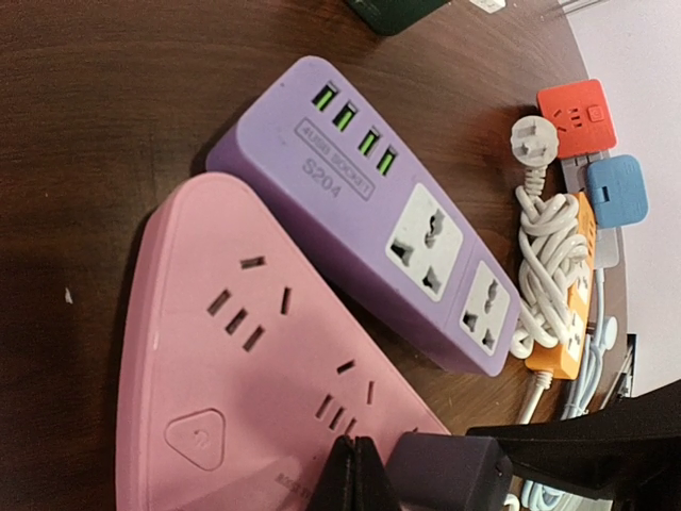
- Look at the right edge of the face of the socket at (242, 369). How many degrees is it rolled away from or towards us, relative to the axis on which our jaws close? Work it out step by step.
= Normal (right, down, forward): [0.64, -0.17, -0.75]
Line between the fingertips: [1.00, 0.00, -0.04]
Result: 42 degrees away
